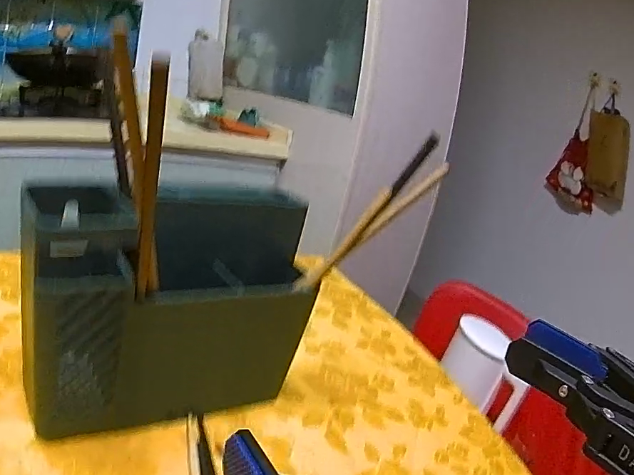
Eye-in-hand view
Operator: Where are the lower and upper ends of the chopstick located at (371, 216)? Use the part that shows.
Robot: (299, 295) and (437, 135)
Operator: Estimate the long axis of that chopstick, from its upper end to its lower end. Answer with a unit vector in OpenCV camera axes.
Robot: x=-0.64, y=0.71, z=0.30
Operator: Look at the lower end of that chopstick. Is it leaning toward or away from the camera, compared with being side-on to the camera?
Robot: away
